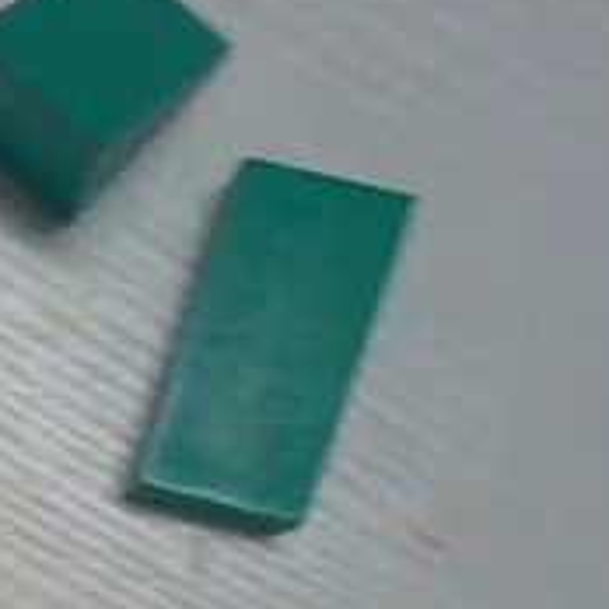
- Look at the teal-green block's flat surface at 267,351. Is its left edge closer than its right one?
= Yes
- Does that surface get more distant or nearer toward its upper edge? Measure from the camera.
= More distant
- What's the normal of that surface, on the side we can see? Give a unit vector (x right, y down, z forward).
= x=0.23, y=-0.21, z=-0.95
